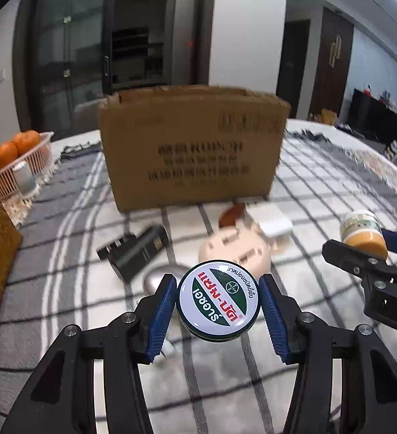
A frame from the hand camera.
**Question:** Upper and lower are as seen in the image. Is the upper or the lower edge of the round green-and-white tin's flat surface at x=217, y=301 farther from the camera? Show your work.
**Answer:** Normal (right, down, forward): x=-0.03, y=-0.64, z=-0.77
Result: Upper

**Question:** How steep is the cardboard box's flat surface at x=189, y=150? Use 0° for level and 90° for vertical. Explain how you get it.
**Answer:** Normal (right, down, forward): x=0.18, y=0.67, z=-0.72
Up: x=0.00, y=-0.75, z=-0.66
Result: 88 deg

